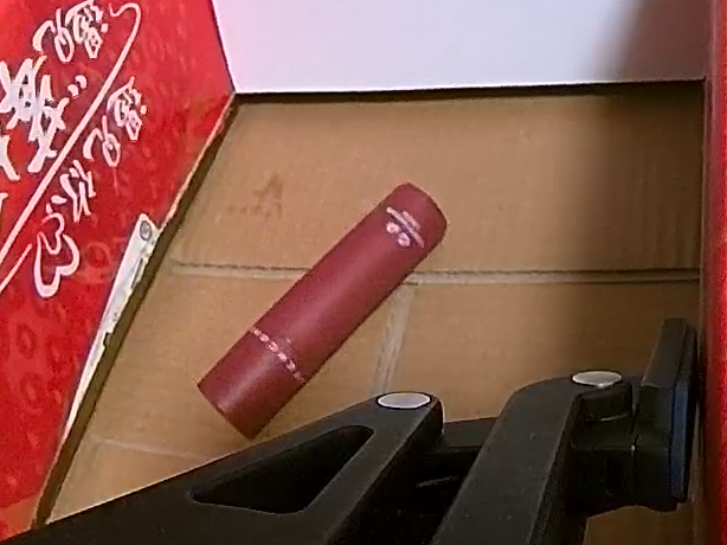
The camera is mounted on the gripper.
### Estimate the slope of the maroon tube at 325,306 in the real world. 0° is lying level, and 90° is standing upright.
3 degrees

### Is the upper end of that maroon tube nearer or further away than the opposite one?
further away

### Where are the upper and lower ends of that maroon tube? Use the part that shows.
432,198 and 221,415

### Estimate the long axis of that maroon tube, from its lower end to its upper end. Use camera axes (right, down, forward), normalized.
(0.65, -0.64, 0.41)

